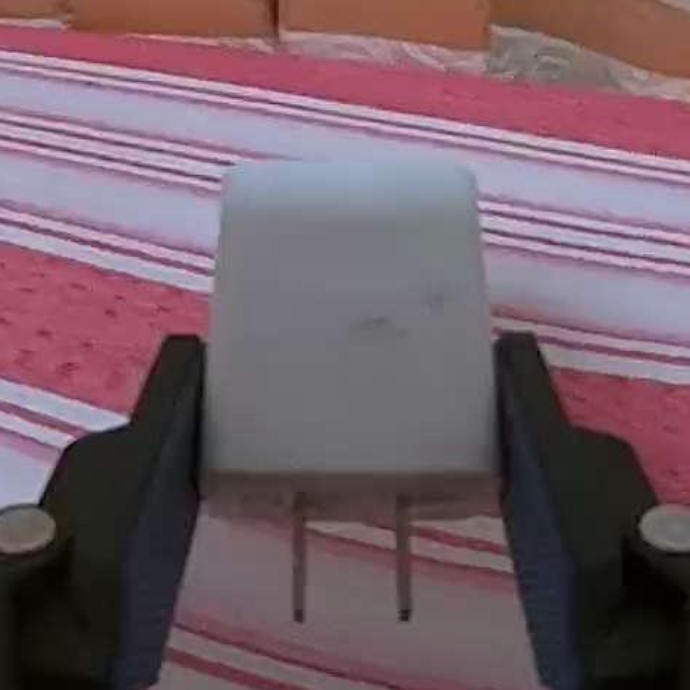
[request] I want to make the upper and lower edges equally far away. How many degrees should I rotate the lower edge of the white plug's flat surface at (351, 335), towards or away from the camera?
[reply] turn it 26° away from the camera
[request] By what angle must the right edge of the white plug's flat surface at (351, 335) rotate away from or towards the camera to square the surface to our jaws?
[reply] 0°
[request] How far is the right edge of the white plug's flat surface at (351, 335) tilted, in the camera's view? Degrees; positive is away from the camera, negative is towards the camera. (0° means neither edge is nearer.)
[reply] 1
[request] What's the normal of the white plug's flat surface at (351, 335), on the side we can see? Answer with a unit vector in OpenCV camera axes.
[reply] [0.01, -0.43, -0.90]
